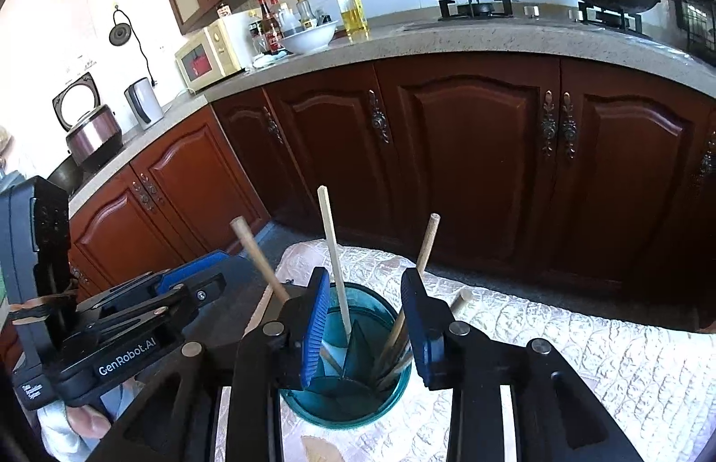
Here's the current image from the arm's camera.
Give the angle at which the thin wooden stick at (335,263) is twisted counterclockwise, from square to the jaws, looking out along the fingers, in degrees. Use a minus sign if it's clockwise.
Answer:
7
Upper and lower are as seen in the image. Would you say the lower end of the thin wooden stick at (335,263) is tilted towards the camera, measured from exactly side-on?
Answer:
No.
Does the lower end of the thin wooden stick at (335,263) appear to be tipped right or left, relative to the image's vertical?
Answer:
Right.
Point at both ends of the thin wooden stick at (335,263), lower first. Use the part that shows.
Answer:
(350,339) and (322,185)
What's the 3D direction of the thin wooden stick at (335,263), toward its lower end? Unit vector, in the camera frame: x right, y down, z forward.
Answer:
x=0.13, y=0.92, z=0.37
